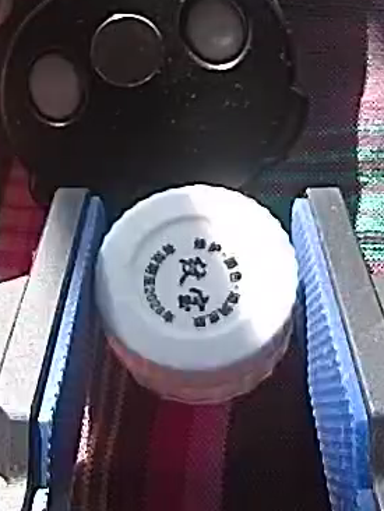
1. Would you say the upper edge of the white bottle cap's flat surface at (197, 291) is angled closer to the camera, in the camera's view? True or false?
false
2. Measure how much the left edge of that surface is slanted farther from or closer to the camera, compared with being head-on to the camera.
0°
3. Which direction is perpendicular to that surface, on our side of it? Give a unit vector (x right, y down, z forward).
x=-0.01, y=-0.30, z=-0.95
